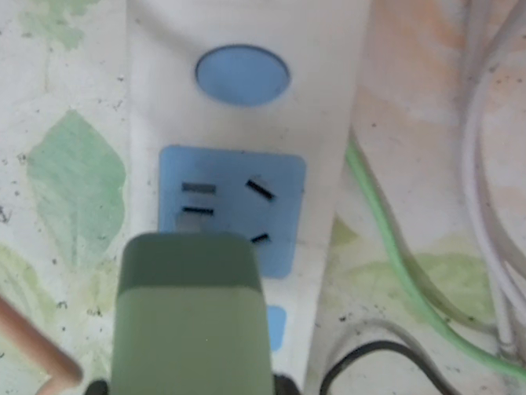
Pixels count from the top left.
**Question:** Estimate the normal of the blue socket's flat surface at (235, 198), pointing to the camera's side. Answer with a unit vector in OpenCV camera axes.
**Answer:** [0.05, 0.54, -0.84]

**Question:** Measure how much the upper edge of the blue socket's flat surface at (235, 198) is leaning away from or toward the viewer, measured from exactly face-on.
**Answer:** 33° toward.

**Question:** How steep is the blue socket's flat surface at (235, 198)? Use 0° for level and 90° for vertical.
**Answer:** 2°.

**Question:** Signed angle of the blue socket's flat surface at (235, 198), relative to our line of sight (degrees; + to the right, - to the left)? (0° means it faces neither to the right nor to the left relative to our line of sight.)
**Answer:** 0

